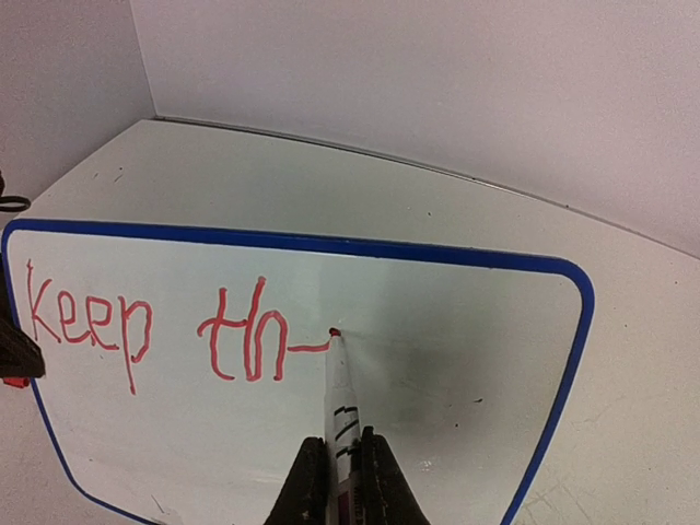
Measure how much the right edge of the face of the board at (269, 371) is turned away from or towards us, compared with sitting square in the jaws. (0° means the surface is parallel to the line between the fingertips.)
7° towards us
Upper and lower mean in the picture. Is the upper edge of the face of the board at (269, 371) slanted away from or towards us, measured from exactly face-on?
towards us
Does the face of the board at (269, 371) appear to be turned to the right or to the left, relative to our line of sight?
to the left
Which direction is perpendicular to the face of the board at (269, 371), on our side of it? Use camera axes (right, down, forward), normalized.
x=-0.10, y=0.26, z=-0.96
